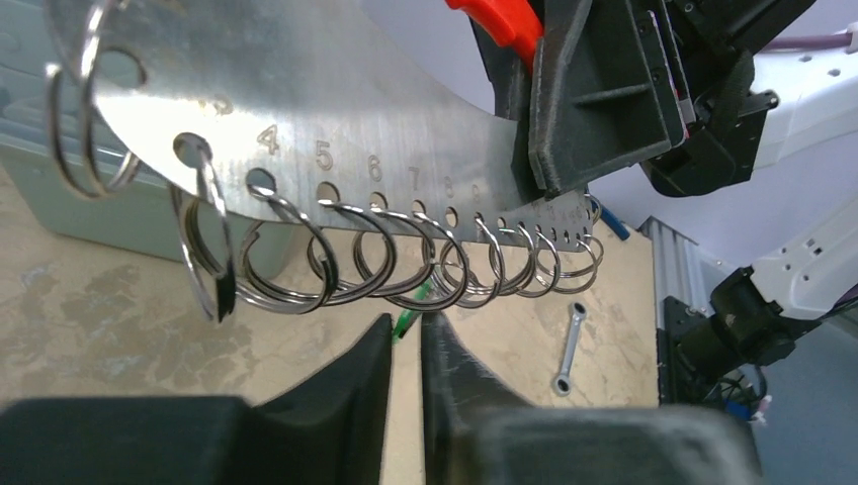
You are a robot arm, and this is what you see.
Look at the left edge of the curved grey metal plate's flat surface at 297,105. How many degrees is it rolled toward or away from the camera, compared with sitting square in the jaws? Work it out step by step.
Normal (right, down, forward): [0.76, -0.09, -0.65]
Line between the fingertips: [1.00, 0.01, -0.01]
Result: 49° toward

